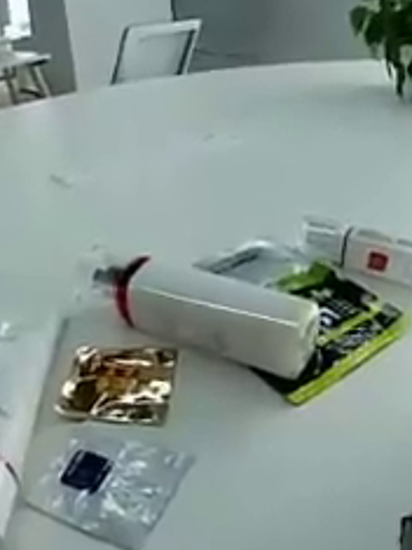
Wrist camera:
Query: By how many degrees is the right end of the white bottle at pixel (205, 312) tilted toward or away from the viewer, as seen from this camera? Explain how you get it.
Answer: Ends: right (315, 348); left (94, 276)
Axis, left to right (right, down, forward): (0.89, 0.26, -0.37)
Result: toward the viewer by 22 deg
